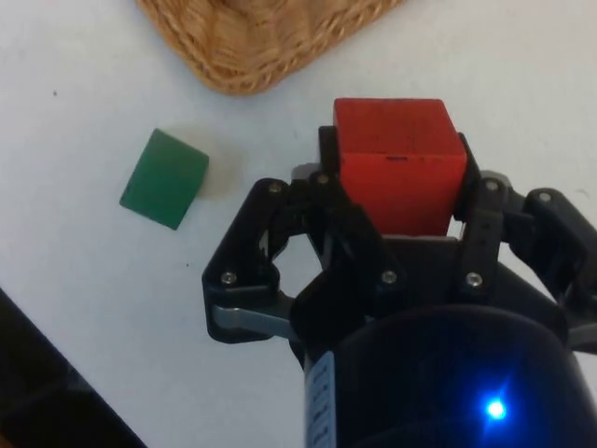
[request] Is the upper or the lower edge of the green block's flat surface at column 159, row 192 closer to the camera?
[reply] Upper
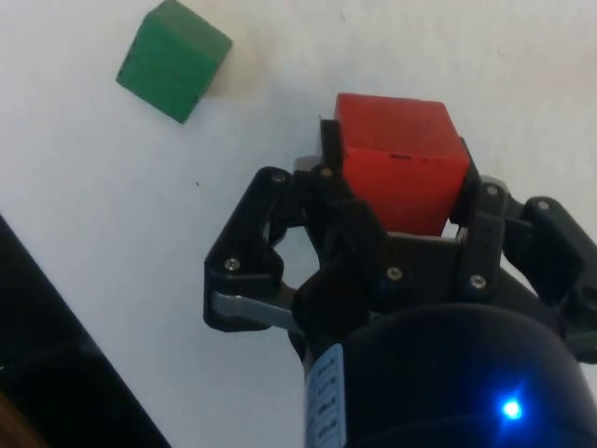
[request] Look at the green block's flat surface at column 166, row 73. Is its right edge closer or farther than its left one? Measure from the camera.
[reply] Closer
